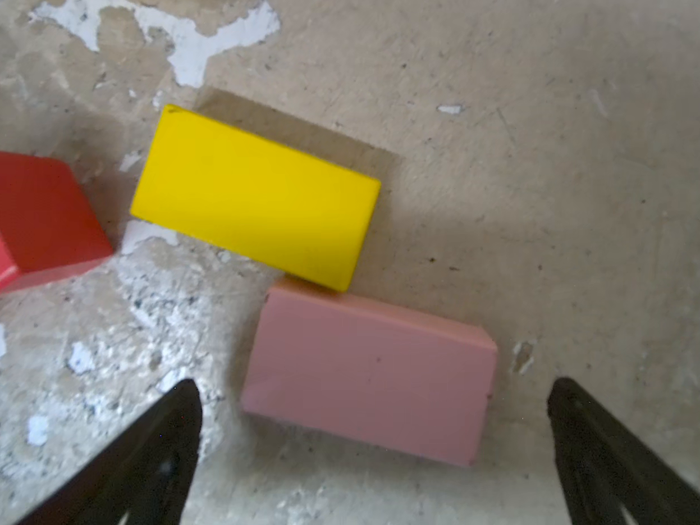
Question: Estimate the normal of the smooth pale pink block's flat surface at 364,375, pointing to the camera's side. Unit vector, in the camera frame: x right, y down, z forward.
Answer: [-0.03, 0.16, -0.99]

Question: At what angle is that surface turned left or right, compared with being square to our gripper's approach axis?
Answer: 1° right.

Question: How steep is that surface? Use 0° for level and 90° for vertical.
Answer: 0°.

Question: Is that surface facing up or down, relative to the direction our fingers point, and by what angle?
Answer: 28° up.

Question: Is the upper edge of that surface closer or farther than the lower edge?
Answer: Closer.

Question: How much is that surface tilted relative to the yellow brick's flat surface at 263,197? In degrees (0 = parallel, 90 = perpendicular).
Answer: 2°.

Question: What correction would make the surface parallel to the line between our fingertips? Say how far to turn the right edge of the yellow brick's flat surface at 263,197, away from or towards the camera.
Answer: 0°.

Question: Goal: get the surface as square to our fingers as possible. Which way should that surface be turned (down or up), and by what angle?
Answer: Turn it 27° down.

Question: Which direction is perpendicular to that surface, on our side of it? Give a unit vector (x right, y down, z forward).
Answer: [-0.04, 0.18, -0.98]

